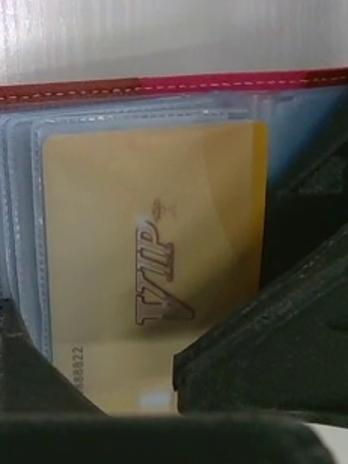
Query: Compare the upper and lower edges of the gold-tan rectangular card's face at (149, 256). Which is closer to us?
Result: the upper edge
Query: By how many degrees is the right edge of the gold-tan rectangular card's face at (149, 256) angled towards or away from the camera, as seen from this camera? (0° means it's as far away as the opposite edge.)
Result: away from the camera by 17°
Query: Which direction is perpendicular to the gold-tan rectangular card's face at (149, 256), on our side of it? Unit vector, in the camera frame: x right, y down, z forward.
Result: x=0.32, y=0.29, z=-0.90
